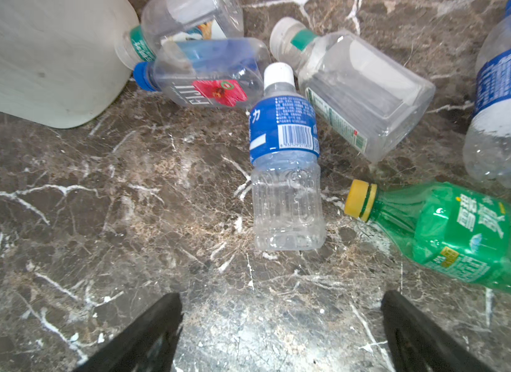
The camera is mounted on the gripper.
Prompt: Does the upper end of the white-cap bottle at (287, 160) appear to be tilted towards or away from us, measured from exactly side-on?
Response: away from us

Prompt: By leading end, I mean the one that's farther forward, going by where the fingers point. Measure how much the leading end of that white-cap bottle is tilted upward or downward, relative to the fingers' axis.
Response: upward by 55 deg

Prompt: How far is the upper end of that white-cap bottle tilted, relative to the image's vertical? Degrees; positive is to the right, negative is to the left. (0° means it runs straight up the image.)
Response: -6

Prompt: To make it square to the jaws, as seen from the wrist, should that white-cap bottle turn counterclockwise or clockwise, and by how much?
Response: turn it clockwise by 7 deg

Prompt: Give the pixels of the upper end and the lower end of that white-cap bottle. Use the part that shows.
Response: (276, 62) and (296, 250)

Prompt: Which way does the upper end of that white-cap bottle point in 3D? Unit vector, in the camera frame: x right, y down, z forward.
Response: [-0.09, -0.99, 0.14]

